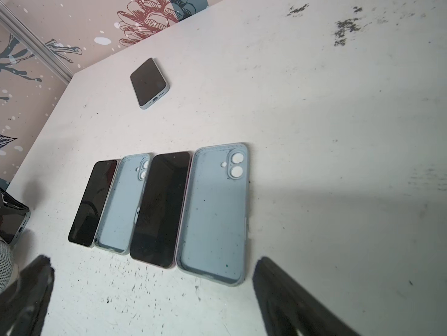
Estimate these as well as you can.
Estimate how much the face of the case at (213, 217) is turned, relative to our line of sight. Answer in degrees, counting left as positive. 21
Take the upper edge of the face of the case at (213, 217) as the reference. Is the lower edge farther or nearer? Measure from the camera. Nearer.
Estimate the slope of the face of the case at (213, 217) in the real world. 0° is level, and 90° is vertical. 1 degree.
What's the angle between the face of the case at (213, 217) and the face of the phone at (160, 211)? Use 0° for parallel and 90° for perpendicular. 1 degree.
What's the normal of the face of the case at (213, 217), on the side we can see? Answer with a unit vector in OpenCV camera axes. x=-0.31, y=-0.45, z=-0.84
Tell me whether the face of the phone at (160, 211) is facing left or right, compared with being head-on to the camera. Left.
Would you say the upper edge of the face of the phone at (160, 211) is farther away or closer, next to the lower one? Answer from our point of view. Farther away.
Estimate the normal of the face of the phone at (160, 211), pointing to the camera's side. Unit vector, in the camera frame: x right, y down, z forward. x=-0.31, y=-0.44, z=-0.84
